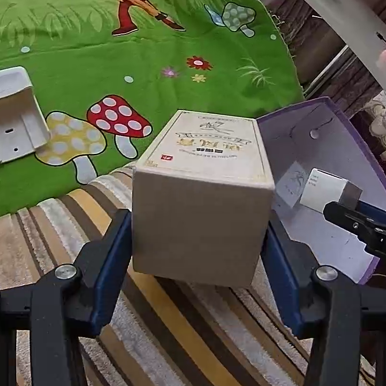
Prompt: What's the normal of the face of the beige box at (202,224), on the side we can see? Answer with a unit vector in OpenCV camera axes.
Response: (-0.14, 0.41, -0.90)

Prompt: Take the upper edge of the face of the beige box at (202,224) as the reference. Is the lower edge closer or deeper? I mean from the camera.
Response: deeper

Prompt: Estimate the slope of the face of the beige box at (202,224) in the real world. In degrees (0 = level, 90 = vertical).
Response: 58 degrees

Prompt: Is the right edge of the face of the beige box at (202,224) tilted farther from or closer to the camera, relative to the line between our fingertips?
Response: closer

